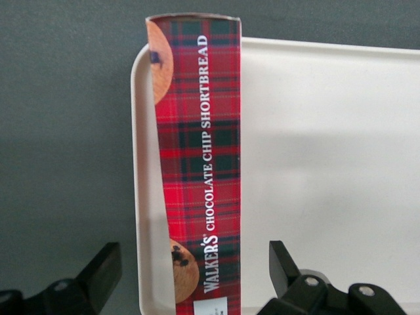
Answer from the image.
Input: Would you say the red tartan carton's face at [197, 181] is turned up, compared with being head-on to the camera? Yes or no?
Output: No.
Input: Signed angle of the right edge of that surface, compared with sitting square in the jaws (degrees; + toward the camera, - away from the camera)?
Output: -5
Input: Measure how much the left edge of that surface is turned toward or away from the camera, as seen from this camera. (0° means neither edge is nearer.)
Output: Toward the camera by 3 degrees.
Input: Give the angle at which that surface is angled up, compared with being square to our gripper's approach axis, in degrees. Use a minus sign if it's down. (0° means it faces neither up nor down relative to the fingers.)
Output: -7
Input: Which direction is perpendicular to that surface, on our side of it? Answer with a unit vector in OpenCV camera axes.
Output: [0.09, 0.26, -0.96]
